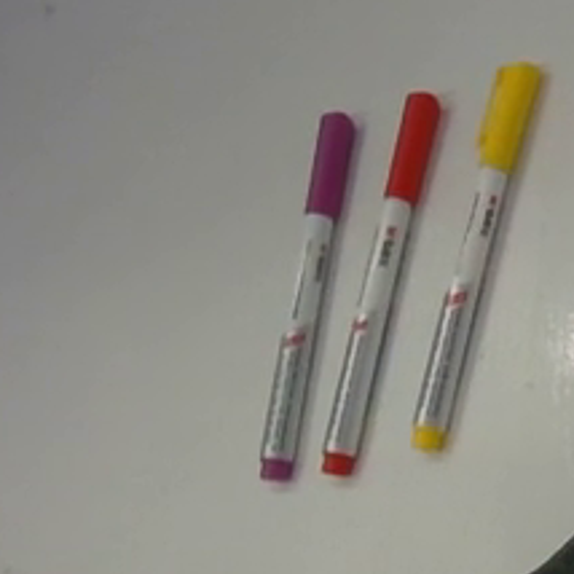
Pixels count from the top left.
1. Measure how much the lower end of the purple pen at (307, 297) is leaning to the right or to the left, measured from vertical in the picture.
to the left by 11°
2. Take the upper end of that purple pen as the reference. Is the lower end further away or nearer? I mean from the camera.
nearer
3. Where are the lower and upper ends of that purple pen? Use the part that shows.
(272, 481) and (343, 113)
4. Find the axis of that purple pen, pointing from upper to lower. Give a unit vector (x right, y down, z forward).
(-0.19, 0.95, -0.26)
